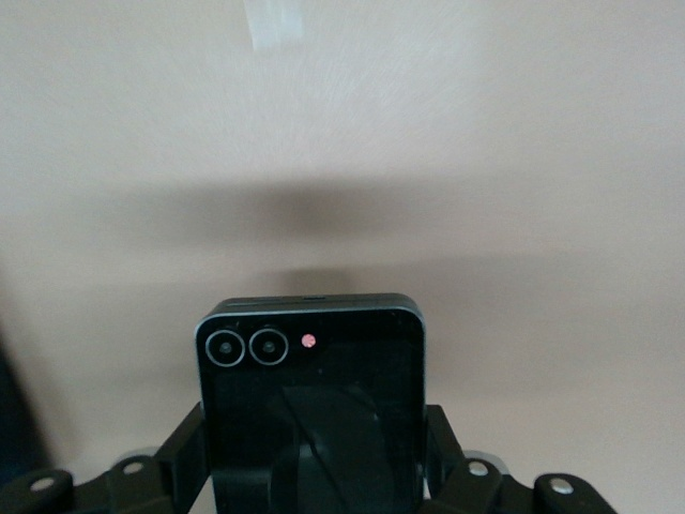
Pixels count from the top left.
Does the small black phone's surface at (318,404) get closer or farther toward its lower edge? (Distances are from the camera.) Farther
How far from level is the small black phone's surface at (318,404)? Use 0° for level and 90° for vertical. 7°
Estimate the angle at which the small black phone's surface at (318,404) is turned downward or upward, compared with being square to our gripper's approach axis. Down by 5°
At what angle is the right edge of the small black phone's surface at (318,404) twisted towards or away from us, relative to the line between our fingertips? Away by 2°
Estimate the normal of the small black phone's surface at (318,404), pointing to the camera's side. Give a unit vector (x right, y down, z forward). x=0.02, y=0.15, z=-0.99
